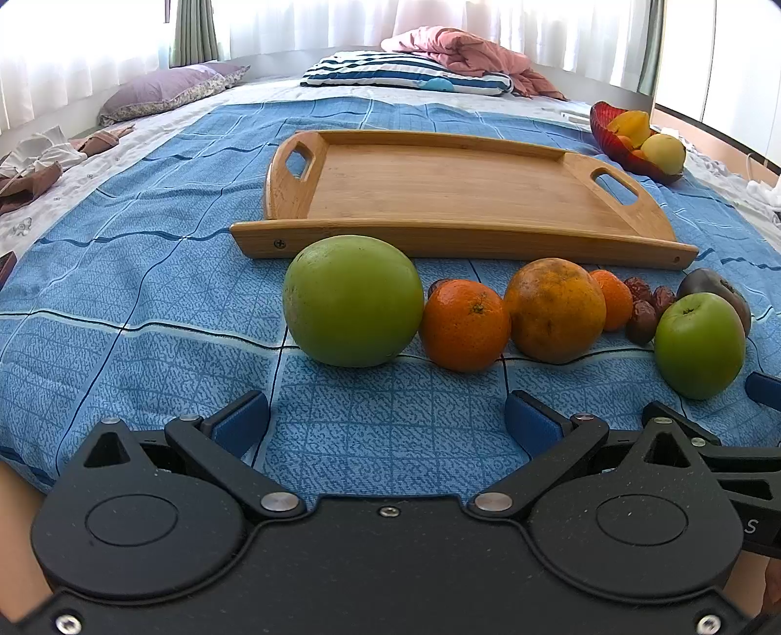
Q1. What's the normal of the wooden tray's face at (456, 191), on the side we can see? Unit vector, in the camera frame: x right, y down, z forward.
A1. (0.05, -0.72, -0.69)

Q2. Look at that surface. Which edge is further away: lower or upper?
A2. Upper.

